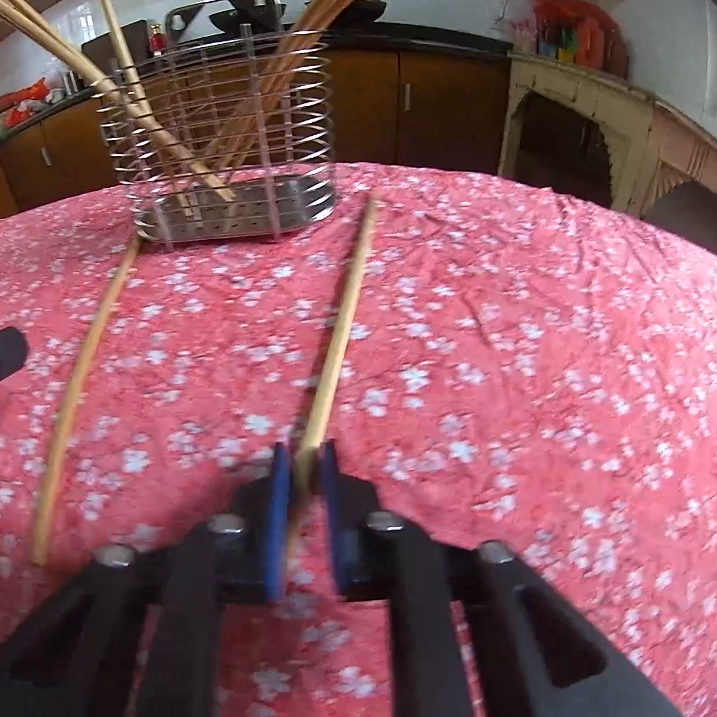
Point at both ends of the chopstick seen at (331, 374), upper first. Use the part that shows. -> (374, 194) and (282, 552)
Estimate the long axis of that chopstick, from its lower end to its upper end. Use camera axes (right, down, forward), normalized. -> (0.15, -0.76, 0.63)
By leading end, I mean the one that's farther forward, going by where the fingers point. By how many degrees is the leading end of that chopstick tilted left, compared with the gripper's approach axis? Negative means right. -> -18
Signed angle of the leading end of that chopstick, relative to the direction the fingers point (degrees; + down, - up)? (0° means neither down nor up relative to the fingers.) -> -38
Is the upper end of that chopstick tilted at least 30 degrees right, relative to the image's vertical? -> no
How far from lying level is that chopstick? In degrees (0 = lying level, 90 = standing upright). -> 0 degrees
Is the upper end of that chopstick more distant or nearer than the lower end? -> more distant
